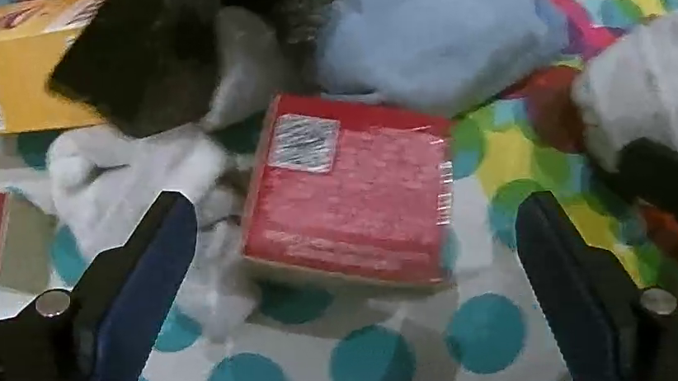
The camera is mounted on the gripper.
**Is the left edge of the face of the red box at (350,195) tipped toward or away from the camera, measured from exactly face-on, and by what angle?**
toward by 2°

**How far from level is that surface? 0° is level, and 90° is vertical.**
2°

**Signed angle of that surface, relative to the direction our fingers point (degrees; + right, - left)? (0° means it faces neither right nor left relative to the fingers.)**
3

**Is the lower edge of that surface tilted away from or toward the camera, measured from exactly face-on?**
toward

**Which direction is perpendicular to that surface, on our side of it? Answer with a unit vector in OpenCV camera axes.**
(0.02, -0.26, -0.97)

